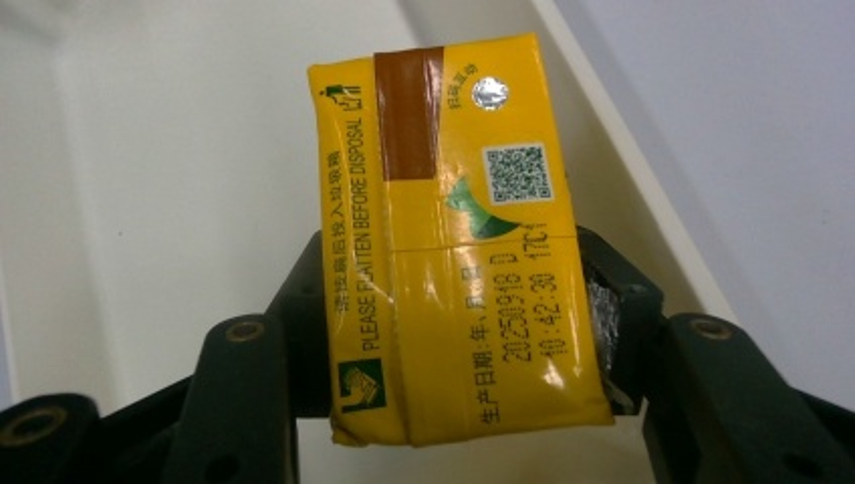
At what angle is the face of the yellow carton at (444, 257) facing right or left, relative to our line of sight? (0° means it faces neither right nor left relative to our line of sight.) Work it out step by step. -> Normal (right, down, forward): x=-0.04, y=-0.19, z=-0.98
Result: 0°.
